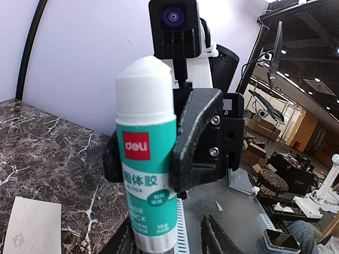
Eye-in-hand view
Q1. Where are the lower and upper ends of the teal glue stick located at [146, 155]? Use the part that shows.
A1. [156, 253] and [141, 56]

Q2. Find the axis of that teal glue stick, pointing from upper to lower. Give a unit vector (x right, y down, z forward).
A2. x=0.03, y=0.98, z=0.21

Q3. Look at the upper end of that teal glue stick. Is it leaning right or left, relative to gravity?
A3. left

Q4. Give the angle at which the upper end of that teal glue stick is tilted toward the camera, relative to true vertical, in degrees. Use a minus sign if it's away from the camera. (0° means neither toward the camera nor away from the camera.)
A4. -3

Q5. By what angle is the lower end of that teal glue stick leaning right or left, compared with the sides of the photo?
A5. 4 deg right

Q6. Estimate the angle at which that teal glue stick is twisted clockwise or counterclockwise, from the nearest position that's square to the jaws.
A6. 1 deg counterclockwise

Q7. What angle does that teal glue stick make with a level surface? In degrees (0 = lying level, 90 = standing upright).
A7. 66 deg

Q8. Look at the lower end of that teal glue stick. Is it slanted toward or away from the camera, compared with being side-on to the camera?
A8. away from the camera

